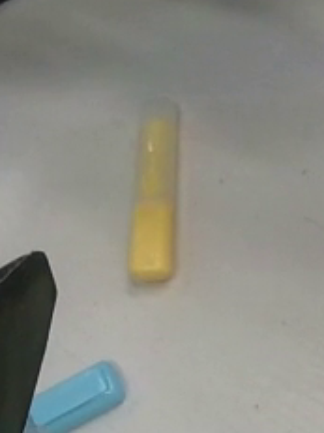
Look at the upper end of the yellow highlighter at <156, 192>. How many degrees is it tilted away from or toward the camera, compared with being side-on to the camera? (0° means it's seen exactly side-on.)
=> 33° away
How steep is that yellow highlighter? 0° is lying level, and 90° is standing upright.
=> 4°
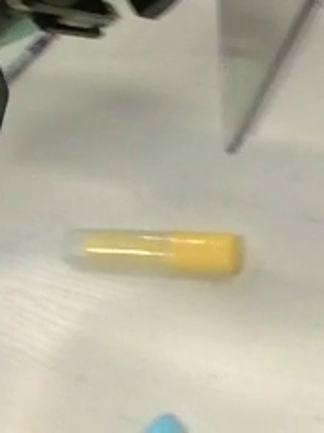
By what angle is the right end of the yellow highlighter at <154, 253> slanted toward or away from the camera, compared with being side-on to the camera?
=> 33° toward
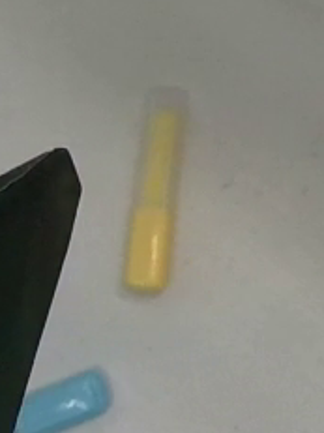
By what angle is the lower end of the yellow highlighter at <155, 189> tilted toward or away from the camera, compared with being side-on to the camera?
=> 14° toward
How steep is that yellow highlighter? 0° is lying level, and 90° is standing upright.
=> 6°
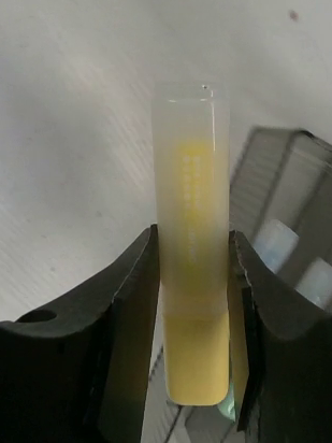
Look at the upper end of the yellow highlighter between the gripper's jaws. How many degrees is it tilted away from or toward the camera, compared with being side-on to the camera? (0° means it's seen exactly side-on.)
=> 11° toward
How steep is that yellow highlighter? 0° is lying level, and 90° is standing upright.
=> 9°
